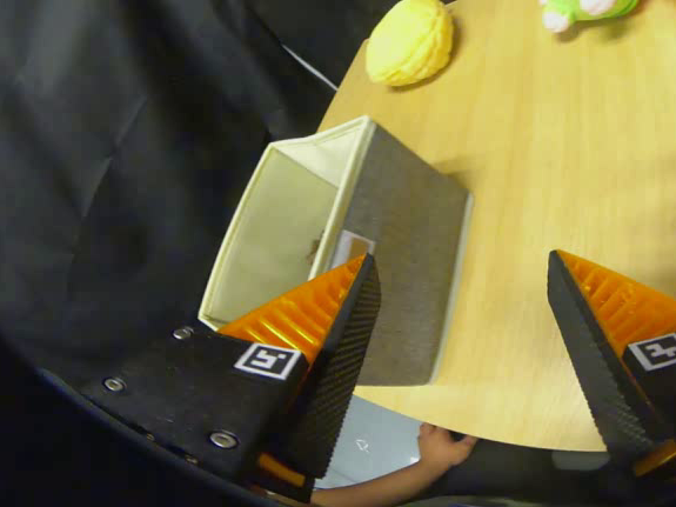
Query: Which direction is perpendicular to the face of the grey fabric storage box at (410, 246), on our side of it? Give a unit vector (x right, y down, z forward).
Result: (0.66, 0.10, -0.74)
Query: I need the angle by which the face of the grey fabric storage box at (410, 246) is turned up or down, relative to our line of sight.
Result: 5° down
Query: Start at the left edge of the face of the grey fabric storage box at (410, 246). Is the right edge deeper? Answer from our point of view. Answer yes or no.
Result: Yes
